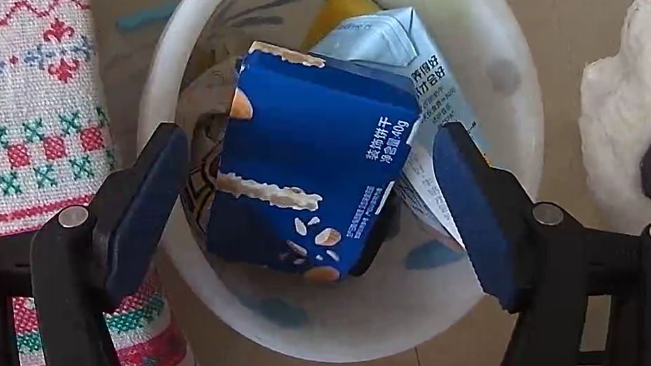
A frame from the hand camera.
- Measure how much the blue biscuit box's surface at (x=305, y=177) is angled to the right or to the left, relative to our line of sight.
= 0°
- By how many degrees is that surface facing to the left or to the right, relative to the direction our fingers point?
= 0°
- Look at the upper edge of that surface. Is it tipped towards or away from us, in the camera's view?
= Towards us
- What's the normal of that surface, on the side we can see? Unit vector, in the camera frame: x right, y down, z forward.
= (0.04, 0.55, -0.83)
